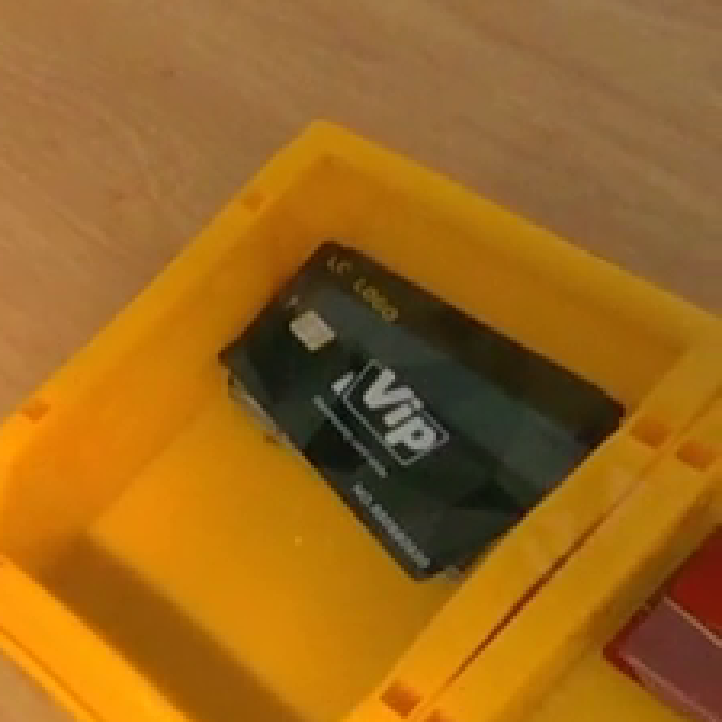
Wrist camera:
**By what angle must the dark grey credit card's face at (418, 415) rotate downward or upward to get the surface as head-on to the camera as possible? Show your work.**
Normal (right, down, forward): x=0.04, y=-0.41, z=-0.91
Result: Turn it 22° down.

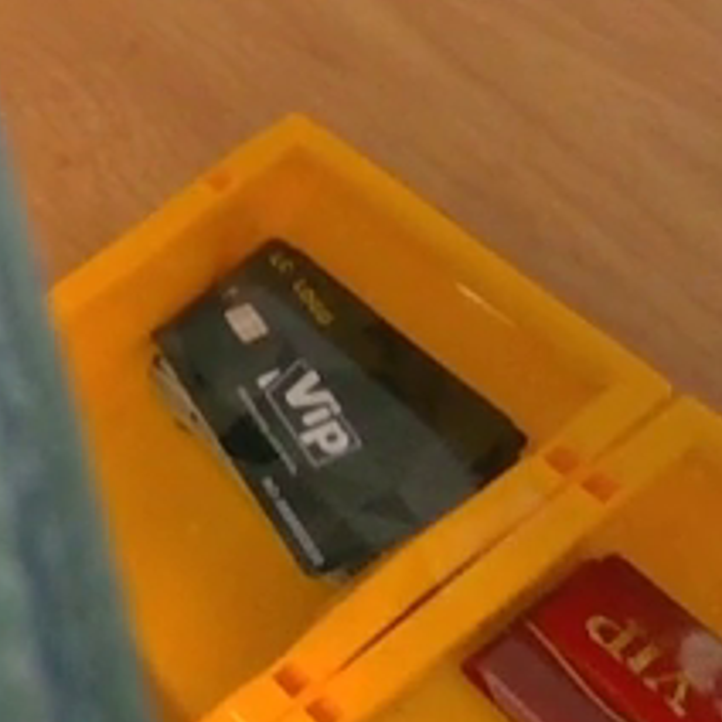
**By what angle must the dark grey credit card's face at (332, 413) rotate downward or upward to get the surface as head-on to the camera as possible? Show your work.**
Normal (right, down, forward): x=0.21, y=-0.41, z=-0.89
Result: Turn it 23° down.

